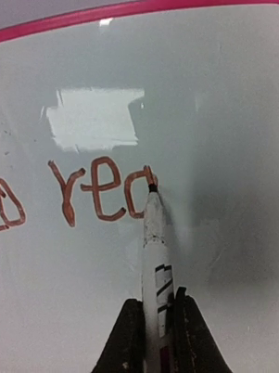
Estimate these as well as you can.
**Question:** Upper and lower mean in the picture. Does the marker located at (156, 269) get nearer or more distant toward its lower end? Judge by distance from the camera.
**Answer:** Nearer

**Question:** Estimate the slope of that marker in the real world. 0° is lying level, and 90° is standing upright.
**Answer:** 25°

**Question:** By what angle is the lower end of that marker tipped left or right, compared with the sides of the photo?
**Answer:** 2° right

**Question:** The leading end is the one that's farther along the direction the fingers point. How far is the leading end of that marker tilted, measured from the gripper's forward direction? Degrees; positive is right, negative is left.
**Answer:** -1

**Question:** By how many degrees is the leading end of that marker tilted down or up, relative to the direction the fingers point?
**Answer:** 5° down

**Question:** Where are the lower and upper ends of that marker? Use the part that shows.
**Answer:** (160, 372) and (152, 166)

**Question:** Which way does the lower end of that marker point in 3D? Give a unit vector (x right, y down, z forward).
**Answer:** [-0.02, 0.46, -0.89]

